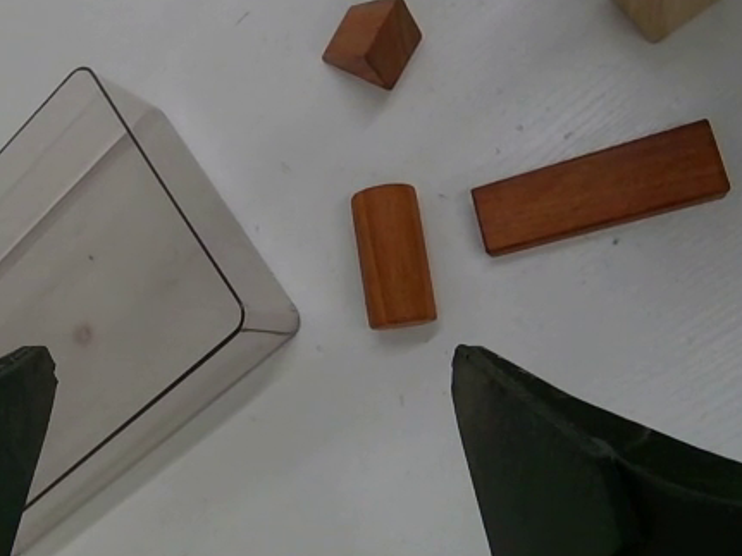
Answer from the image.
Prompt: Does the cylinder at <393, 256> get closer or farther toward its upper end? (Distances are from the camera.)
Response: Farther

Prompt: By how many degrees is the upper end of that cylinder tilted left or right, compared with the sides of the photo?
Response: Left by 9°

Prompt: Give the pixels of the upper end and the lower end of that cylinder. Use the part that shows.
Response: <382, 185> and <405, 326>

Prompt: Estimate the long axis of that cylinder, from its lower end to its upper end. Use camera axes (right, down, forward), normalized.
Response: (-0.15, -0.98, 0.15)

